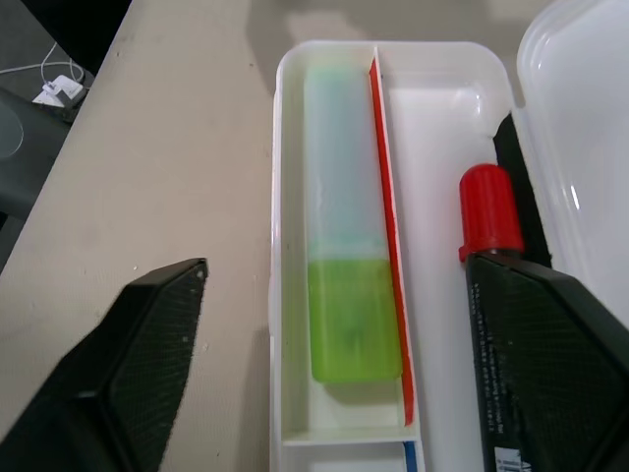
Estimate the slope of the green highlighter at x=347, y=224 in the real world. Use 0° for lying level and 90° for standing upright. 3 deg
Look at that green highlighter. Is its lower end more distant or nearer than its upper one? Nearer
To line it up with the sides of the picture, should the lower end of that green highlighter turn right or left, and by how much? Turn it left by 4 deg
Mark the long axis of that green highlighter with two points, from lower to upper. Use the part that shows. x=358, y=381 and x=335, y=63
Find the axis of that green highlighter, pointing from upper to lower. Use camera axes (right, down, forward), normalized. [0.04, 0.94, -0.35]
